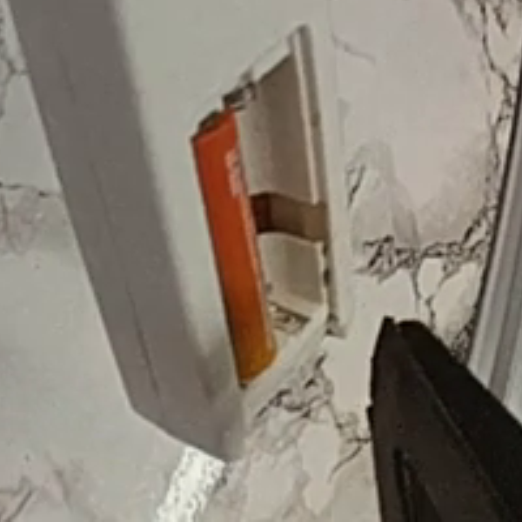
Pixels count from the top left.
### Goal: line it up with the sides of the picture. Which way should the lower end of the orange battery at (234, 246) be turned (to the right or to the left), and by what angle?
turn it to the left by 10°

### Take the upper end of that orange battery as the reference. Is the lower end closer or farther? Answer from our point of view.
farther

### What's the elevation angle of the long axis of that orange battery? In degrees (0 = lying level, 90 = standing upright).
49°

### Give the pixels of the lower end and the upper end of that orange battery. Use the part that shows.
(258, 380) and (210, 112)

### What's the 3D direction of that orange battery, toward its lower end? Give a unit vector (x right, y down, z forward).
(0.11, 0.70, 0.70)

